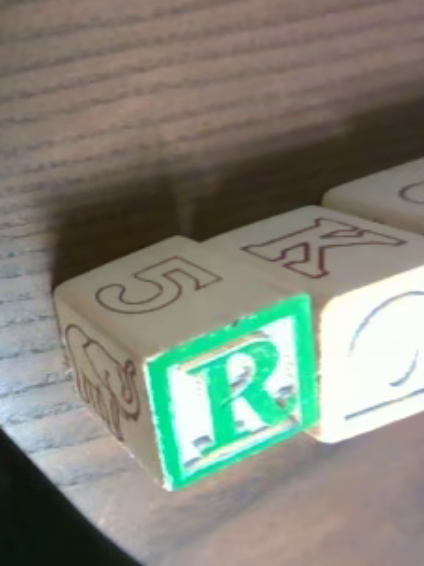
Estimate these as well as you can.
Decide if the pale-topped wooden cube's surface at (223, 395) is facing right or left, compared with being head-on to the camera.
right
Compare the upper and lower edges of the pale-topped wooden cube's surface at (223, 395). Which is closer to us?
upper
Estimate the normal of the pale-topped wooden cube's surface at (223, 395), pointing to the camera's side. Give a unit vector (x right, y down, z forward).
[0.64, 0.32, -0.70]
